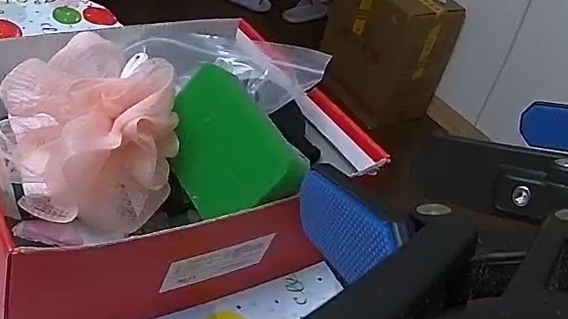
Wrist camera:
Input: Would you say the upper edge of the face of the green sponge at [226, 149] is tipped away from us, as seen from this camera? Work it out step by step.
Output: Normal (right, down, forward): (-0.49, -0.20, -0.85)
Result: yes
